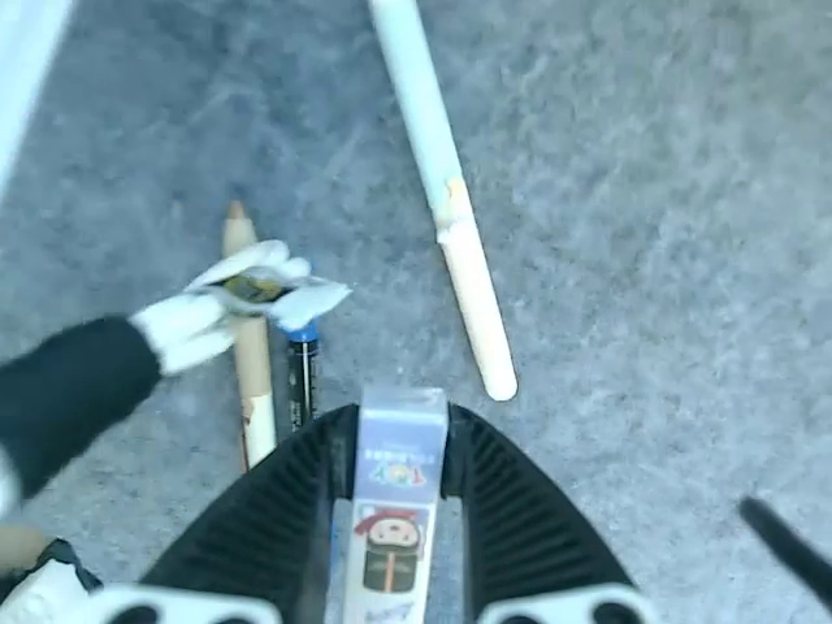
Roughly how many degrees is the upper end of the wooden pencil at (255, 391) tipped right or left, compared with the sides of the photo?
left by 5 degrees
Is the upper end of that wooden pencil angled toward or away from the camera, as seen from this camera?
toward the camera
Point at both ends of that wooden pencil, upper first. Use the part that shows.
(248, 318) and (262, 466)
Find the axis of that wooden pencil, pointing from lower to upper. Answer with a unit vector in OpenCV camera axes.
x=0.03, y=-0.91, z=-0.41
